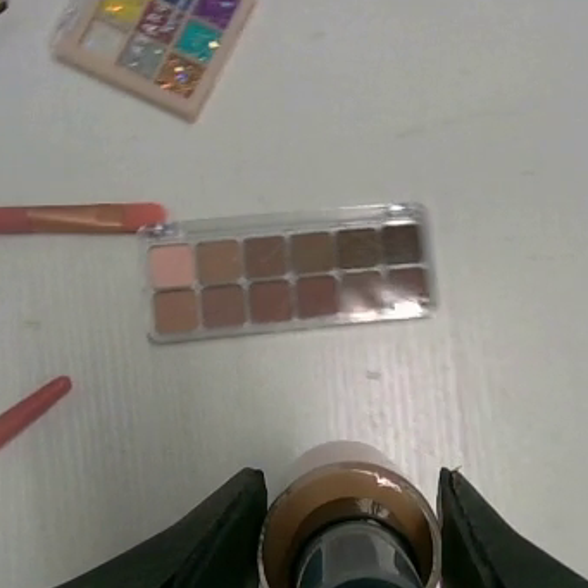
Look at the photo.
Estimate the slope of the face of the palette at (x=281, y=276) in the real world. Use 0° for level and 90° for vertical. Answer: 1 degree.
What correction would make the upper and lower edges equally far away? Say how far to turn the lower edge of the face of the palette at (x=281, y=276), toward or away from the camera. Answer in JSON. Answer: {"turn": "away", "degrees": 17}
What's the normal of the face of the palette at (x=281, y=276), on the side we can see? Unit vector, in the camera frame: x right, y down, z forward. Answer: [-0.02, -0.27, -0.96]
